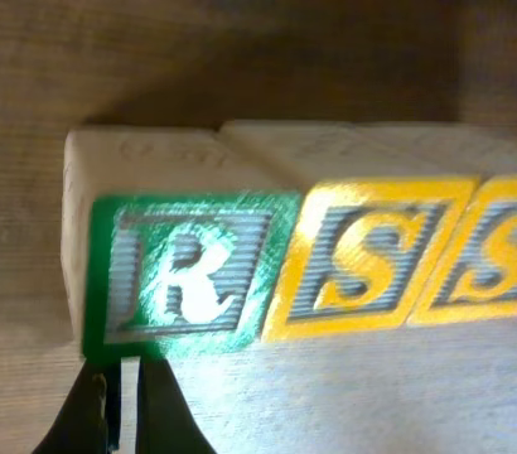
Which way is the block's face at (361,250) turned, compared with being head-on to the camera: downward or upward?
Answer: Down
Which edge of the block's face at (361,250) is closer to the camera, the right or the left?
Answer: Left
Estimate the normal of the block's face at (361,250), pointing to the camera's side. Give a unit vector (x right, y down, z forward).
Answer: [0.47, 0.48, -0.75]
